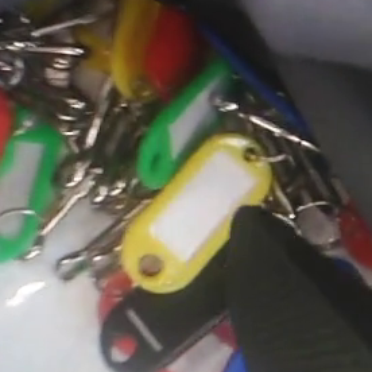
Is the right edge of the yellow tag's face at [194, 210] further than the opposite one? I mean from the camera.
Yes.
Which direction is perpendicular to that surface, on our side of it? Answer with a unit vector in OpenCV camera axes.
(0.15, -0.04, -0.99)
